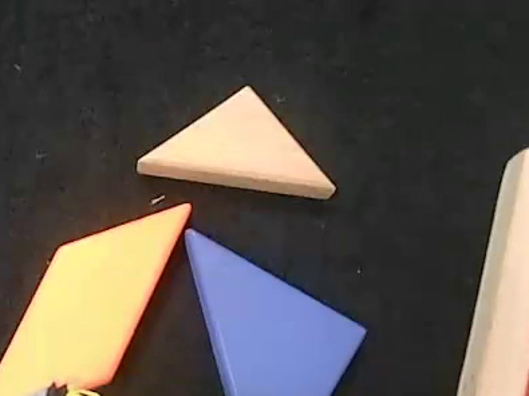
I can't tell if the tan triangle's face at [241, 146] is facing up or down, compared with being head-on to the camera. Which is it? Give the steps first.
Normal (right, down, forward): x=0.15, y=-0.32, z=-0.94
Result: up
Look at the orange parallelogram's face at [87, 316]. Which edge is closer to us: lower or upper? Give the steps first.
Normal (right, down, forward): x=0.20, y=-0.37, z=-0.91
Result: the lower edge
